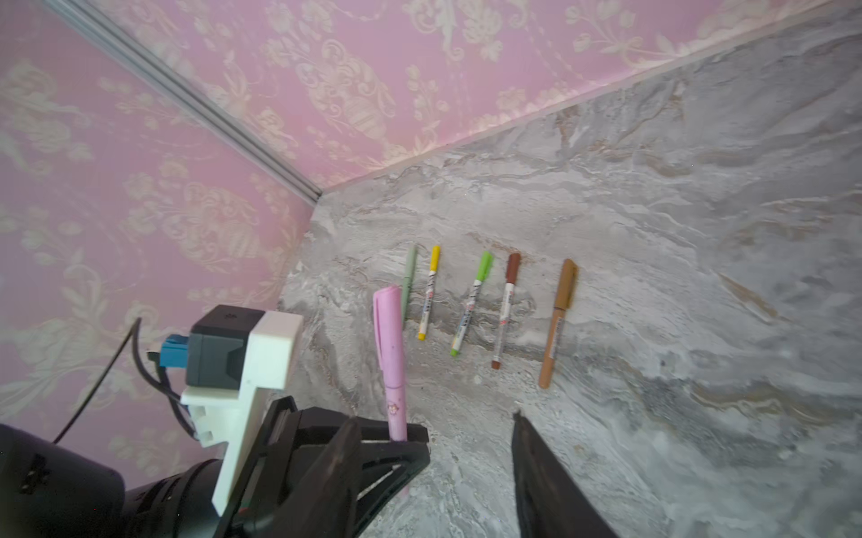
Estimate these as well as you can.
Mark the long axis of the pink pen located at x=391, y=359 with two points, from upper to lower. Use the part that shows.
x=385, y=286 and x=399, y=441
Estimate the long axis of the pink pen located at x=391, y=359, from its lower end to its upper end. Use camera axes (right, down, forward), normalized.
(-0.06, -0.98, -0.21)
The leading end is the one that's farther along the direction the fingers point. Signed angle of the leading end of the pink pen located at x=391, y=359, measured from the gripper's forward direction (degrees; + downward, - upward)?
-74
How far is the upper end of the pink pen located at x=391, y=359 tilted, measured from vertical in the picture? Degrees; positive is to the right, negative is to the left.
-5
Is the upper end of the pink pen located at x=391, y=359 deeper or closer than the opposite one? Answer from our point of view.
closer
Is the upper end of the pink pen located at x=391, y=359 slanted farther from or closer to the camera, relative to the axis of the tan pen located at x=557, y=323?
closer to the camera
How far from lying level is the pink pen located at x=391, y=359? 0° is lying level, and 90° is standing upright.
37°
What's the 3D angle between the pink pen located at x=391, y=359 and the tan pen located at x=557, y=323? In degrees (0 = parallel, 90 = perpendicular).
37°
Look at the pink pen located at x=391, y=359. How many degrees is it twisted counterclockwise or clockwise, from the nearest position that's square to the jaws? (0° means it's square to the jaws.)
counterclockwise by 3°
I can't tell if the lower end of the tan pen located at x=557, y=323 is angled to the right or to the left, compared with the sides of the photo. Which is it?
to the left
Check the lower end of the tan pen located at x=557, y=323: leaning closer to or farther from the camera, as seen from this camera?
closer to the camera
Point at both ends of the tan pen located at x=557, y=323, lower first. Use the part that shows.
x=542, y=388 and x=572, y=259
